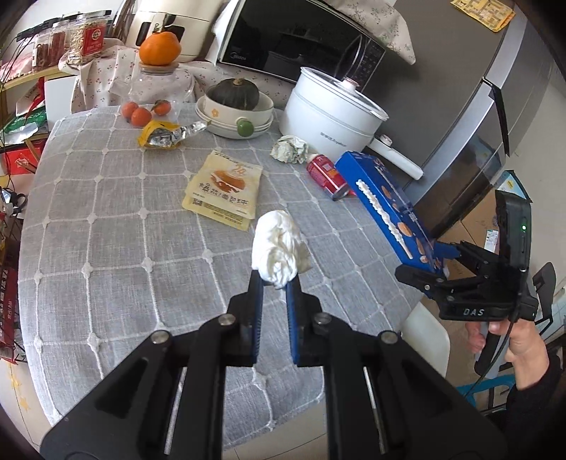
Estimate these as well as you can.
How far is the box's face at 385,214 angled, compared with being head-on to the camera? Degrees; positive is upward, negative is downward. -5
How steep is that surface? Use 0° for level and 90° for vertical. 80 degrees.
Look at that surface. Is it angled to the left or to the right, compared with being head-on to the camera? Left.
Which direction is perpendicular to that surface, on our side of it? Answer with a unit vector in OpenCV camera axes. x=-0.63, y=0.14, z=-0.76
